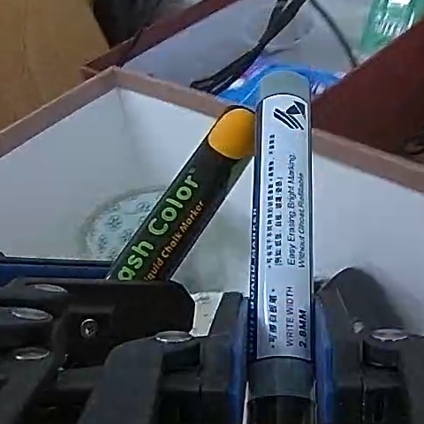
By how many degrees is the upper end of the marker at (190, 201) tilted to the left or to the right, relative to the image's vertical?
35 deg right

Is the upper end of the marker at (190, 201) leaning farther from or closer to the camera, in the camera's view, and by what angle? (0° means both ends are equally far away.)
1 deg closer

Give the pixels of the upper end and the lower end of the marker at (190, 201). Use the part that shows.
(252, 112) and (129, 290)

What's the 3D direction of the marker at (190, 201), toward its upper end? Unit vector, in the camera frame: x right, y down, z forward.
x=0.57, y=-0.82, z=-0.02

